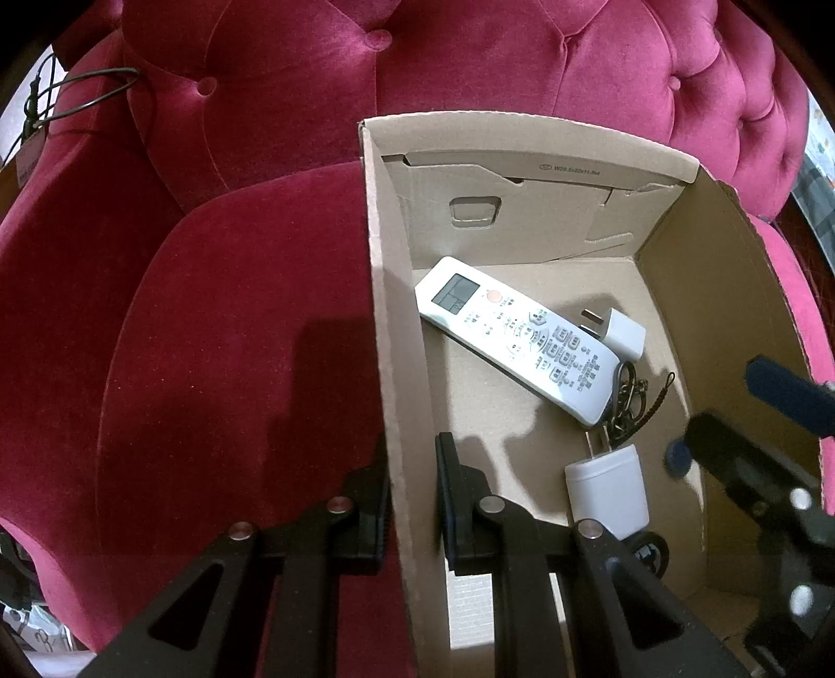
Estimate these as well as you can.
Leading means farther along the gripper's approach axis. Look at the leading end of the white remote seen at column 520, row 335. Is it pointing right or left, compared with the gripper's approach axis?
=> left
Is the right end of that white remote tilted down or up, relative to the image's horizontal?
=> down
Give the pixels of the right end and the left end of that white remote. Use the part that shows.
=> column 614, row 399 and column 421, row 277
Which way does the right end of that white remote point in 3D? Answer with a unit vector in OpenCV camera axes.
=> x=0.77, y=0.51, z=-0.37
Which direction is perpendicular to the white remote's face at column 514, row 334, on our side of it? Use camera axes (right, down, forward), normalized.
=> x=-0.12, y=-0.46, z=-0.88
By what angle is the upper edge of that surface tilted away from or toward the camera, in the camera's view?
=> 29° away
